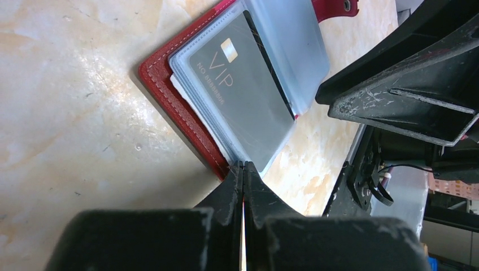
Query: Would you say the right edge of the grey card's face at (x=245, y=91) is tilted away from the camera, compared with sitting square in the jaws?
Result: Yes
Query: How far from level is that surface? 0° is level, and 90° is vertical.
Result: 2 degrees
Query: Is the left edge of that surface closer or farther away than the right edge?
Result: Closer
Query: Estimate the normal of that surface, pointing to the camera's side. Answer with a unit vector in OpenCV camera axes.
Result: [0.71, 0.06, -0.70]
